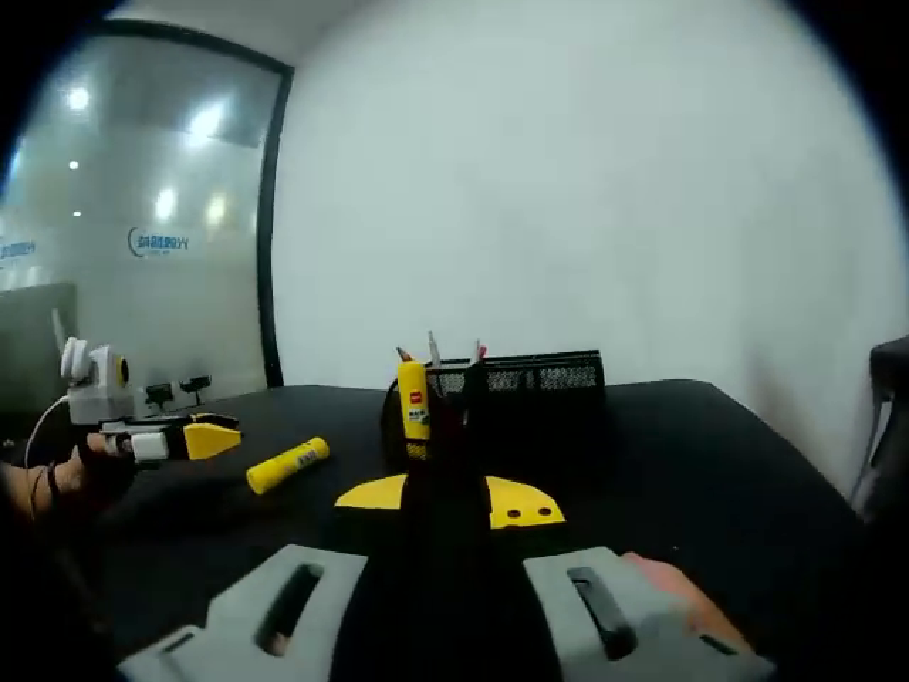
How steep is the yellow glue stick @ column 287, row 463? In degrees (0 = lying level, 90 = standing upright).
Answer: 0°
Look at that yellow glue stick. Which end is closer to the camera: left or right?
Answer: the left end
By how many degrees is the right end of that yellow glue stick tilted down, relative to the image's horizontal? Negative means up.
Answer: -27
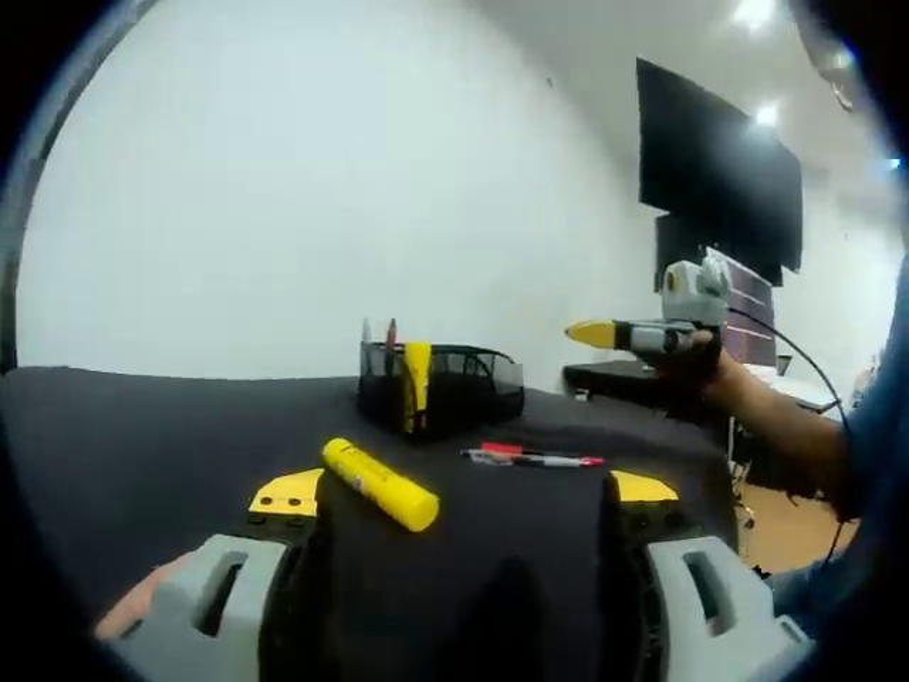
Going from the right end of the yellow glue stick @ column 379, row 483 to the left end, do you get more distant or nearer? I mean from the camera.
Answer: more distant
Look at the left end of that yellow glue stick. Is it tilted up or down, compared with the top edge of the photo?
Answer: up
